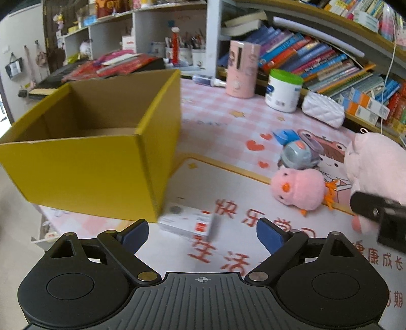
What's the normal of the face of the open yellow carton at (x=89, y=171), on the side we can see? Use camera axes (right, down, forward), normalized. (-0.02, 0.67, -0.74)
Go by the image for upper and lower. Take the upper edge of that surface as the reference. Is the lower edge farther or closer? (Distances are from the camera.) farther
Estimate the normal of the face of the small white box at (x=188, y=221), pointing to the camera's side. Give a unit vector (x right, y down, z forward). (0.03, -0.75, -0.66)
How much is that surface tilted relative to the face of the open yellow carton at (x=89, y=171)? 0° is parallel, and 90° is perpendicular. 89 deg
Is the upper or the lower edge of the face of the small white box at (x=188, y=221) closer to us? the lower edge
